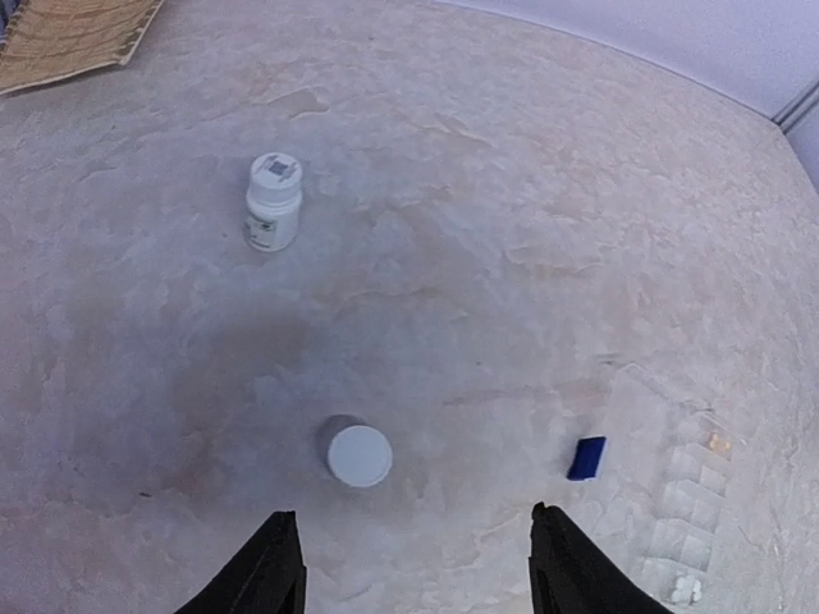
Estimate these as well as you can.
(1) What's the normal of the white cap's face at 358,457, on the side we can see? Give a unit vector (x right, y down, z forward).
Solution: x=0.18, y=-0.42, z=-0.89
